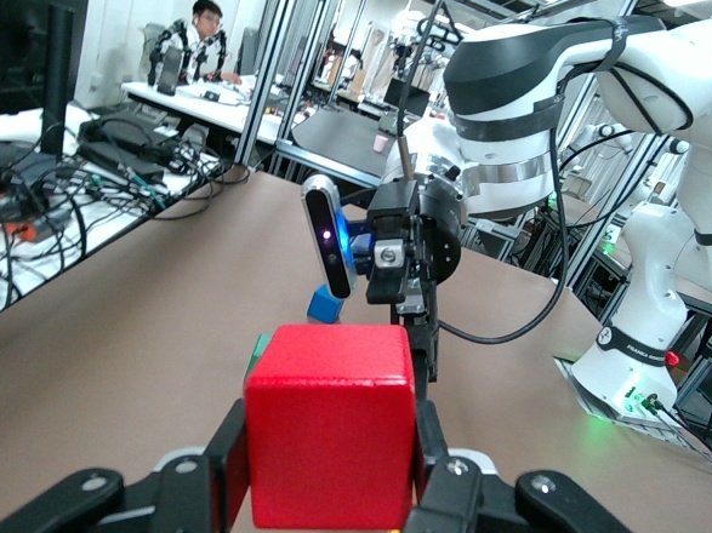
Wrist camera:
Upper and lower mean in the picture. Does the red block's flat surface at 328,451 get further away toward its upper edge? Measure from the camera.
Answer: no
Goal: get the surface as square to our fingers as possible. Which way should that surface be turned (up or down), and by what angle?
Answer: turn it up by 4 degrees
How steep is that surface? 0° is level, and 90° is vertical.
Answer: 79 degrees
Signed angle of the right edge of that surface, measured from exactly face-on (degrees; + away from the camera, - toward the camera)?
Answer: -4
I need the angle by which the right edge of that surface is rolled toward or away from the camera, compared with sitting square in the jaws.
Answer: 0 degrees
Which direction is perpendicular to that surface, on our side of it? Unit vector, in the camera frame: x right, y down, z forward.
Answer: x=-0.01, y=0.20, z=-0.98
